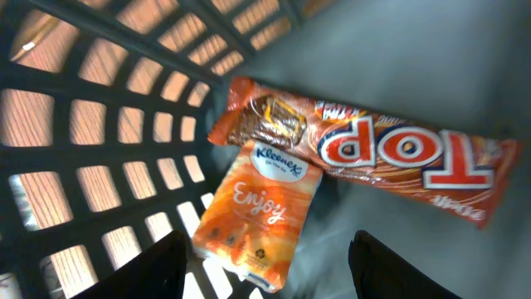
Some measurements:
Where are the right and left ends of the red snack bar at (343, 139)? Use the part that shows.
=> (503, 190) and (218, 100)
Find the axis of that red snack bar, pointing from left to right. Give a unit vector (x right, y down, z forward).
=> x=0.91, y=0.32, z=-0.27
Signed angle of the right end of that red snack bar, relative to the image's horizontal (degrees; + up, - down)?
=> -17
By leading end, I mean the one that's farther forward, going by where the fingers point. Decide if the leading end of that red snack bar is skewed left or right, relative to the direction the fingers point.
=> left
